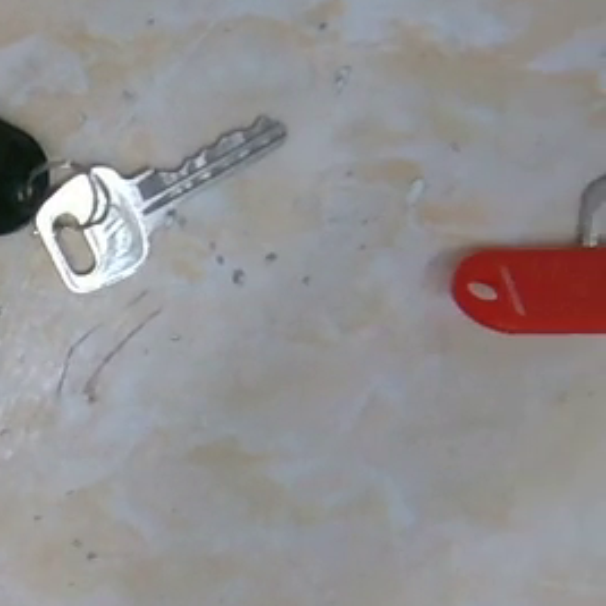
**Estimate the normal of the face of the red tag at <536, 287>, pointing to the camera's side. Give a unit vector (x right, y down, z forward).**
x=0.28, y=-0.58, z=-0.76

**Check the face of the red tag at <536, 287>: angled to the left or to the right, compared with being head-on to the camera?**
right

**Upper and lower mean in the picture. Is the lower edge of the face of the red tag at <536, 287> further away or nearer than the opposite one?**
nearer

